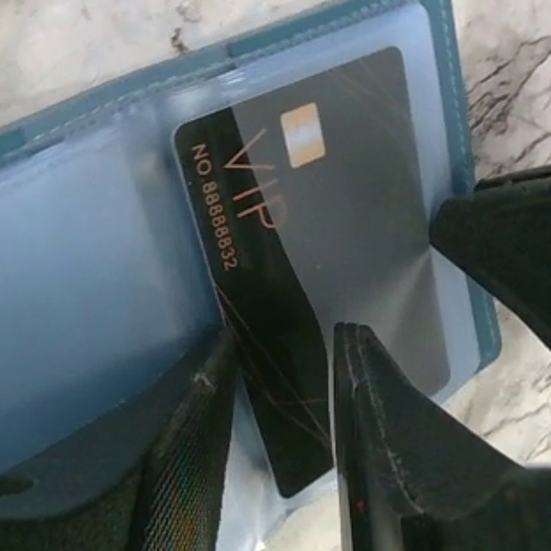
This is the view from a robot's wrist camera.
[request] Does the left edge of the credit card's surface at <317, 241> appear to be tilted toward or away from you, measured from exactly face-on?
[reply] toward me
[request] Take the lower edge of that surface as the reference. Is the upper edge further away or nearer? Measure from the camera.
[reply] nearer
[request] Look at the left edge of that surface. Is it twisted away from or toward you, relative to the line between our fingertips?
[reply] toward me
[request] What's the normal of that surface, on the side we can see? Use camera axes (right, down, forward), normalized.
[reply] x=0.56, y=0.23, z=-0.79
